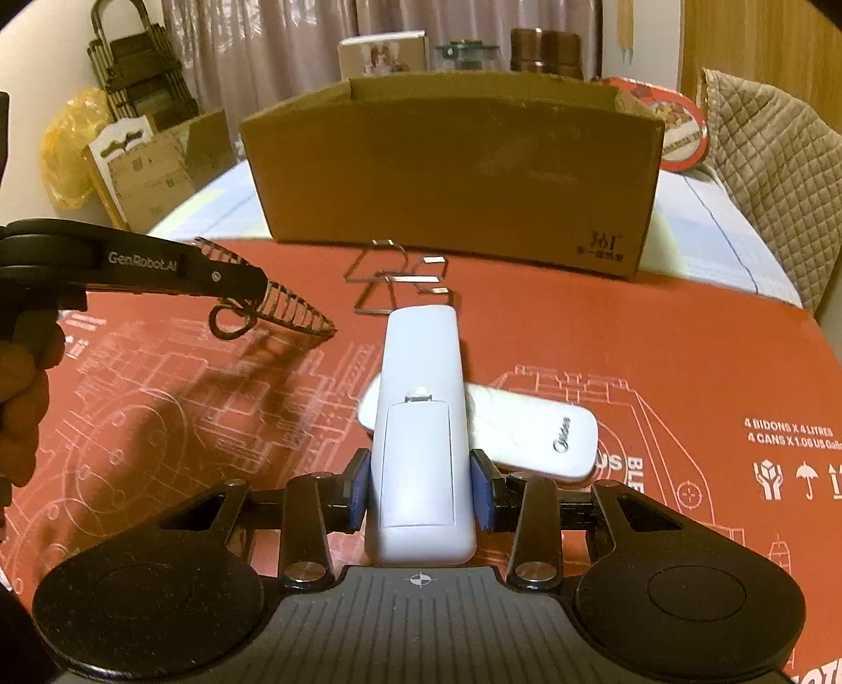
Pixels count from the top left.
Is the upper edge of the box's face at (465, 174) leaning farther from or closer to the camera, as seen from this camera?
Closer to the camera.

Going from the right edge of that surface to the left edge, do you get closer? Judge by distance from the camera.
No.

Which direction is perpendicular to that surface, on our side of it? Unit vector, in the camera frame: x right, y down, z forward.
(-0.30, 0.69, -0.65)

